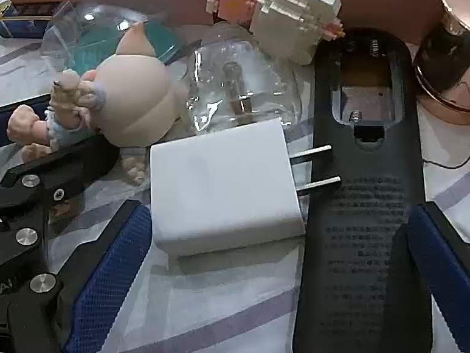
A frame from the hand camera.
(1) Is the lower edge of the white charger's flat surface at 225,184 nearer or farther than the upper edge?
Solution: nearer
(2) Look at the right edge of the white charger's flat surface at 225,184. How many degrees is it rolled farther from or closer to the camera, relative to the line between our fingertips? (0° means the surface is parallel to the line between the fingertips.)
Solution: closer by 7°
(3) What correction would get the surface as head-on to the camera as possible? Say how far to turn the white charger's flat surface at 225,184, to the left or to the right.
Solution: turn it right by 15°
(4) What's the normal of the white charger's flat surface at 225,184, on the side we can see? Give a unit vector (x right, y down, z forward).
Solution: [-0.22, -0.39, -0.89]
